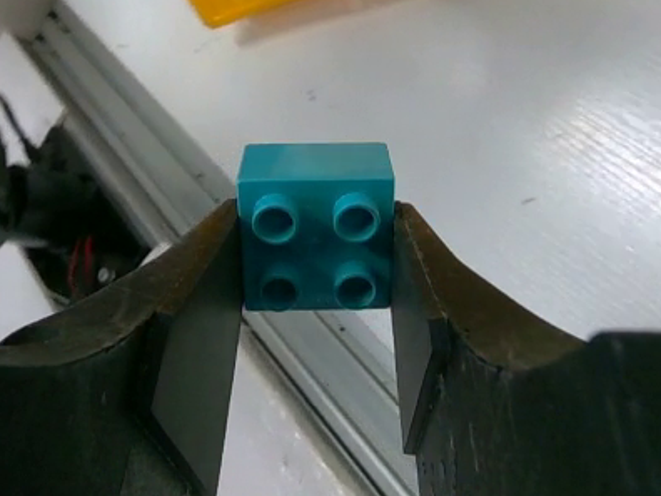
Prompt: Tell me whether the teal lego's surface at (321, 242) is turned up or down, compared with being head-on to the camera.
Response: Down

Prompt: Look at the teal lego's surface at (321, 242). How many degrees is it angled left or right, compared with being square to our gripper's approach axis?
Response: Right by 1°

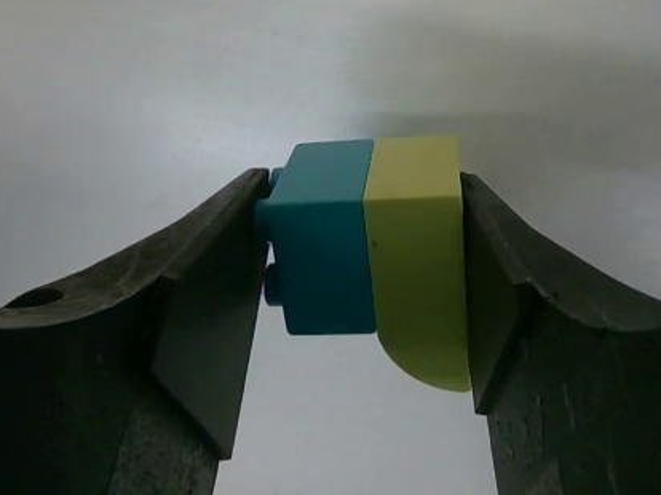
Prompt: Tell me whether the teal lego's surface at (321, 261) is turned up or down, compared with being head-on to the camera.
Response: Down

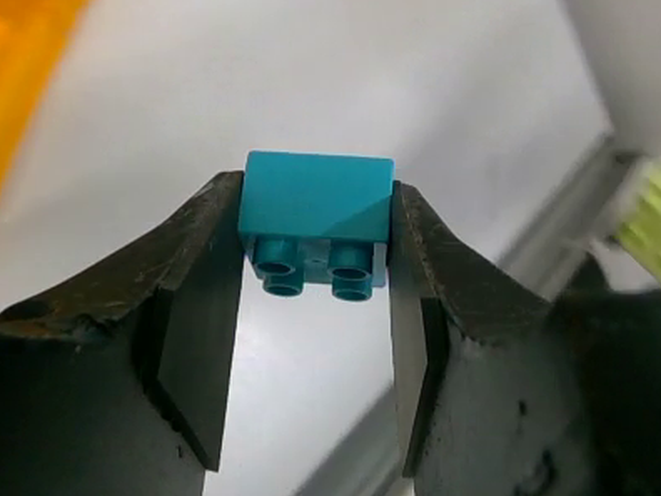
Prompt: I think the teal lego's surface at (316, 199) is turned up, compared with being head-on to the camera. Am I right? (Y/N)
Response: Y

